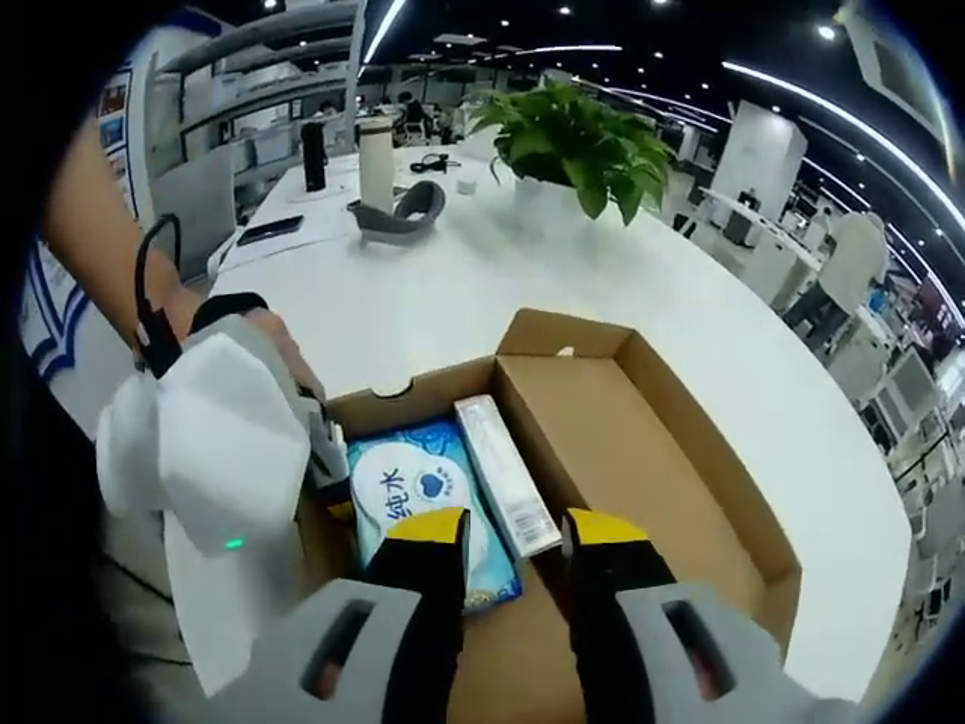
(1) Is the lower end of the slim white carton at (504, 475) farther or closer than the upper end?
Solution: closer
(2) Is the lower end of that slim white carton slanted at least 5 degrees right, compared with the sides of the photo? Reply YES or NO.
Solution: YES
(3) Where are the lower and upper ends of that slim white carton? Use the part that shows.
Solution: (540, 553) and (470, 395)
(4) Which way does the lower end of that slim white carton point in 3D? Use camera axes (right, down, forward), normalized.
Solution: [0.33, 0.71, -0.62]
